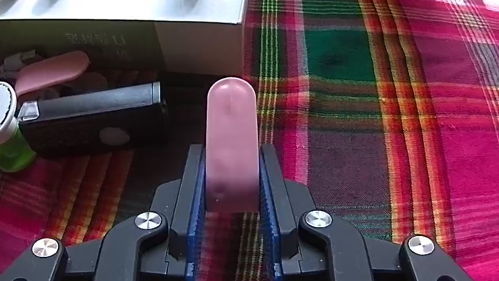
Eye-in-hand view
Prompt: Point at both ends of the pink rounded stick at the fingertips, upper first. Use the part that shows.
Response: (233, 77) and (232, 212)

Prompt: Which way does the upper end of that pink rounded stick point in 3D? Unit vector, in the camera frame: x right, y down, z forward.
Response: x=-0.01, y=-0.97, z=0.25

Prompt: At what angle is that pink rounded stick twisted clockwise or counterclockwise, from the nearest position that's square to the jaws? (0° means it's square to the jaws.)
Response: 1 degree CW

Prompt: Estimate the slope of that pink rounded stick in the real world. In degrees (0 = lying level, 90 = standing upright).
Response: 13 degrees

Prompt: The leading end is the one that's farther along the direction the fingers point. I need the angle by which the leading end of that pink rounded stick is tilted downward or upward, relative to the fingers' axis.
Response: 49 degrees up

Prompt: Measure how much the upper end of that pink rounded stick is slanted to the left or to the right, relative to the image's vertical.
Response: 0 degrees

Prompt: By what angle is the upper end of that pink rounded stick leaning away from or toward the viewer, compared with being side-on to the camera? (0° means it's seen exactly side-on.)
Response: 14 degrees away

